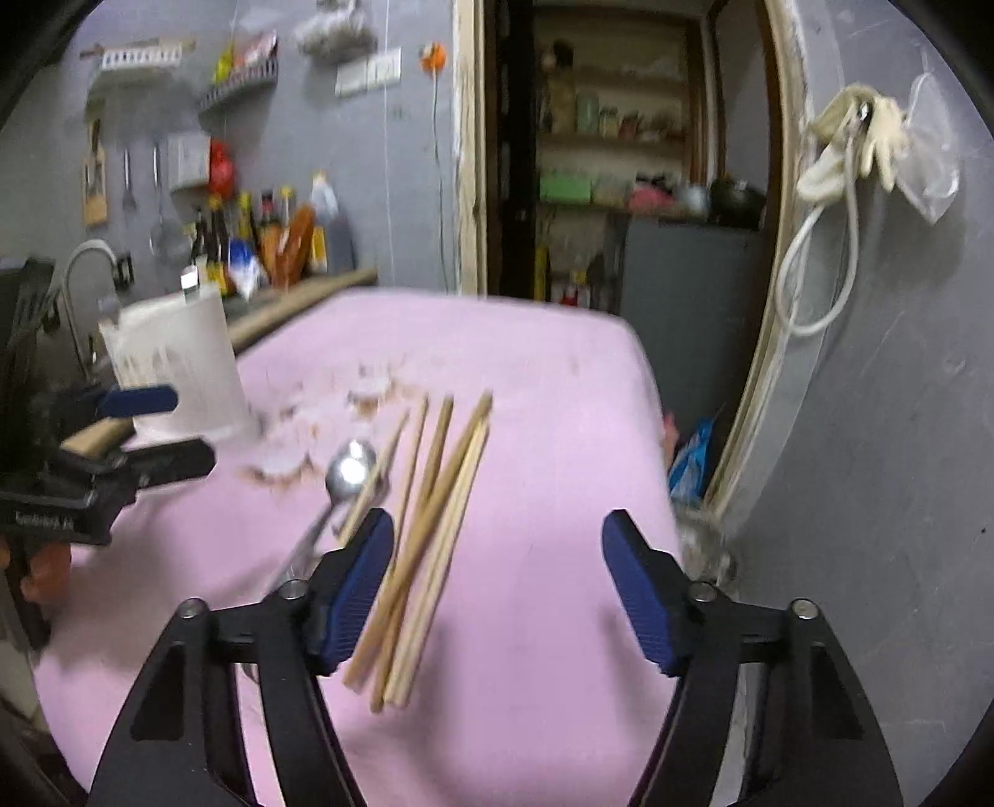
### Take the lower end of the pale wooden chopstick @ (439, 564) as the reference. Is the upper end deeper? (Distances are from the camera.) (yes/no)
yes

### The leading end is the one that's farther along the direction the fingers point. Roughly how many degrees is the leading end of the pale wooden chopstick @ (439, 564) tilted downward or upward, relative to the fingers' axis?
20° upward

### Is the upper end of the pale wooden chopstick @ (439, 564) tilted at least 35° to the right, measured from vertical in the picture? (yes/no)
no

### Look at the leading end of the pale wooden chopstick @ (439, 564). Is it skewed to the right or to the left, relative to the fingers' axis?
to the right

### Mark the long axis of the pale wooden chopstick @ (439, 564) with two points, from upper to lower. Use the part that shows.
(484, 420) and (395, 706)

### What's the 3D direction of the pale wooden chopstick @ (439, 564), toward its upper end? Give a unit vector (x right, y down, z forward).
(0.16, -0.54, 0.82)

